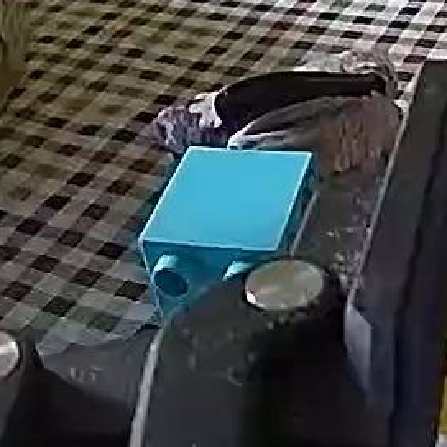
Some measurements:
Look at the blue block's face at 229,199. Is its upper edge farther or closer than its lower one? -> farther
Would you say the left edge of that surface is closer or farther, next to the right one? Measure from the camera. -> farther
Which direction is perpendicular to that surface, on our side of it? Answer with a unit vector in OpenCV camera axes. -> x=-0.16, y=-0.80, z=-0.58
